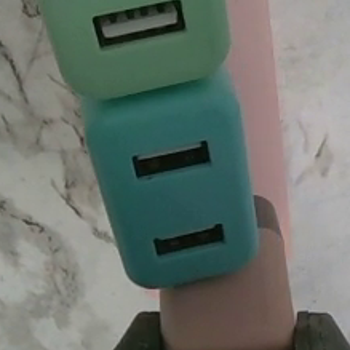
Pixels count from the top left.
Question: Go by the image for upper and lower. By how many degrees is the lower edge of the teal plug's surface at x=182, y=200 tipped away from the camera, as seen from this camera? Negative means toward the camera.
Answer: 38

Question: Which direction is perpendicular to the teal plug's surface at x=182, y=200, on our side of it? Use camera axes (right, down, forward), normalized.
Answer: [0.09, 0.59, -0.81]

